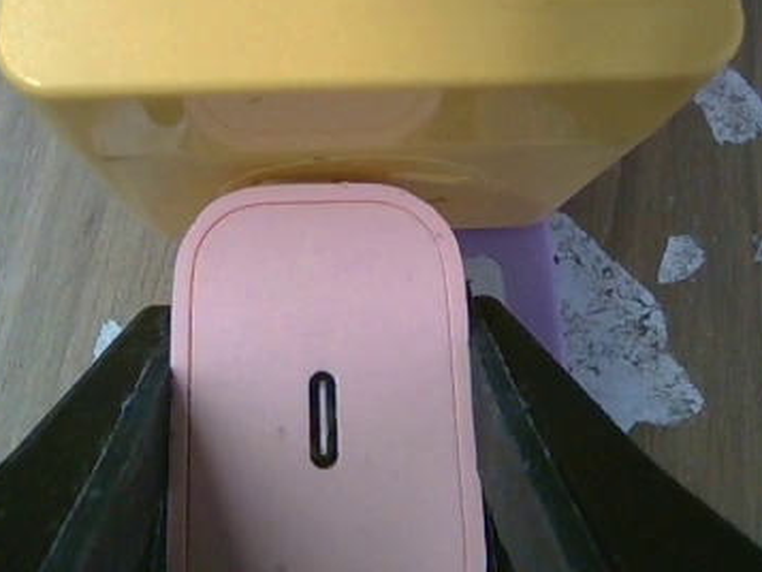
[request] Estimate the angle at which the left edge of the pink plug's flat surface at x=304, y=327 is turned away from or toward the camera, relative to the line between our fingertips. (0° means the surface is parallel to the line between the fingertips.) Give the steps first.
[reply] Normal (right, down, forward): [0.07, -0.12, -0.99]
Line between the fingertips: [1.00, -0.02, 0.07]
Result: Toward by 1°.
